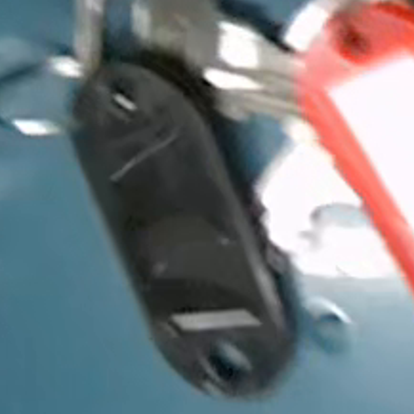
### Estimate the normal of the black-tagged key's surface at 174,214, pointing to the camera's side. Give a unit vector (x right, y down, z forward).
x=-0.38, y=0.46, z=-0.80

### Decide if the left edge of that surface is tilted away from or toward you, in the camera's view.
away

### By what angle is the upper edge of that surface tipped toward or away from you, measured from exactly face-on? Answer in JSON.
{"direction": "toward", "degrees": 31}

